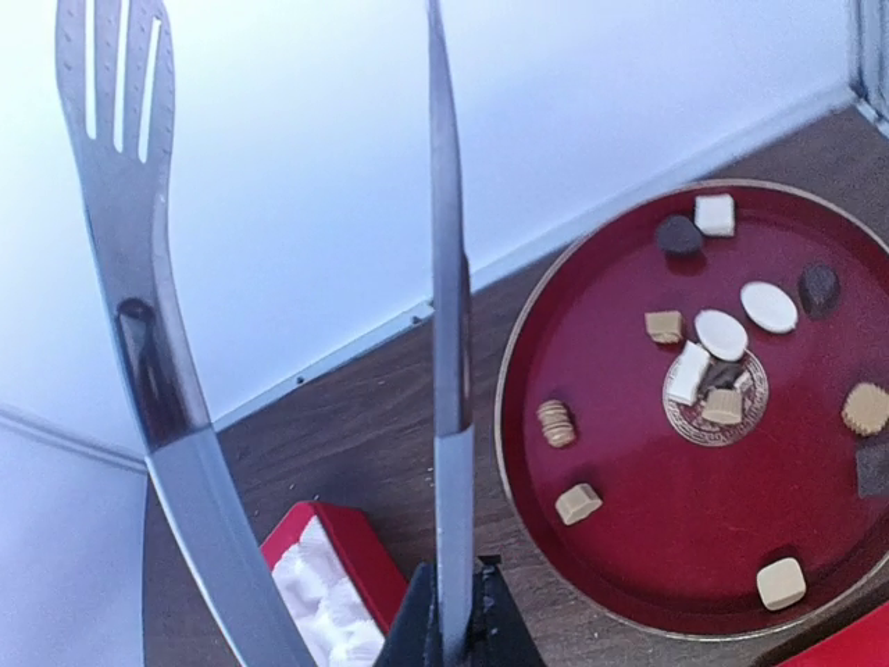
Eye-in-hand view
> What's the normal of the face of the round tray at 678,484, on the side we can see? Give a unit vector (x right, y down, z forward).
(-0.57, -0.38, -0.72)
